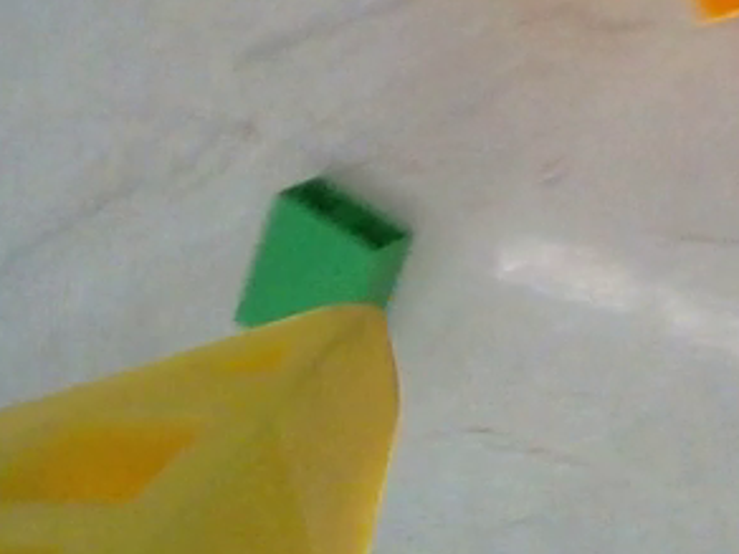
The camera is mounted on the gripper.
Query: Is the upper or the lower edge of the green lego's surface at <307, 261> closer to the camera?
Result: the upper edge
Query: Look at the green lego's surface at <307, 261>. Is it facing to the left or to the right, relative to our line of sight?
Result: to the left
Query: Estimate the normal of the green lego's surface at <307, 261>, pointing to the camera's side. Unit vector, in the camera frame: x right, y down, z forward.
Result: [-0.55, 0.30, -0.78]
